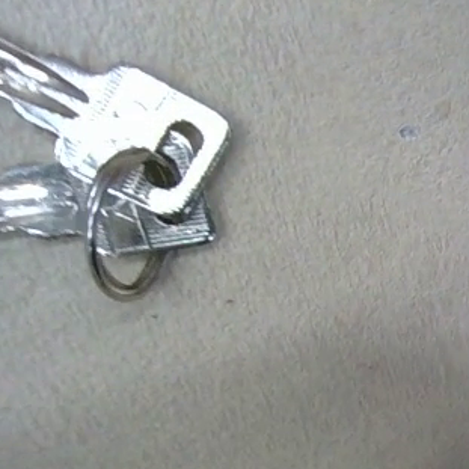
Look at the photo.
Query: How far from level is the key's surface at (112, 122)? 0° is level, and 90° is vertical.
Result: 4 deg
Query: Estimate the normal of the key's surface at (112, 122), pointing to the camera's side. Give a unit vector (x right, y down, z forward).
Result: (-0.05, 0.06, -1.00)
